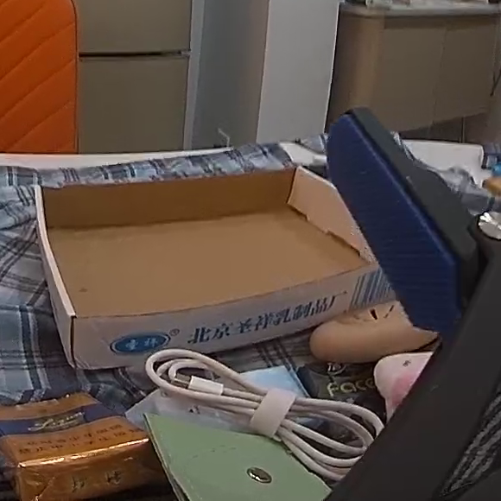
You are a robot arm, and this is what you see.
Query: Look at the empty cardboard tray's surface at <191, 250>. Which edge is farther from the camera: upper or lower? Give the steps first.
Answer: Normal (right, down, forward): (0.14, -0.85, -0.50)
Result: upper
